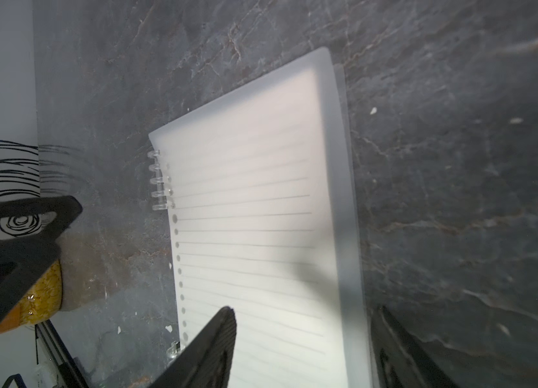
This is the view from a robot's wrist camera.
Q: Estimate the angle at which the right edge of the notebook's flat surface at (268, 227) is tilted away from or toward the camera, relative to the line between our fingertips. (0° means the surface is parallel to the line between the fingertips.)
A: Toward by 30 degrees
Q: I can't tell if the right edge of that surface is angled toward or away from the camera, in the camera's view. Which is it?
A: Toward
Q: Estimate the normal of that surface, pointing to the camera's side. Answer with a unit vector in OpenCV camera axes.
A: [-0.63, 0.06, -0.77]
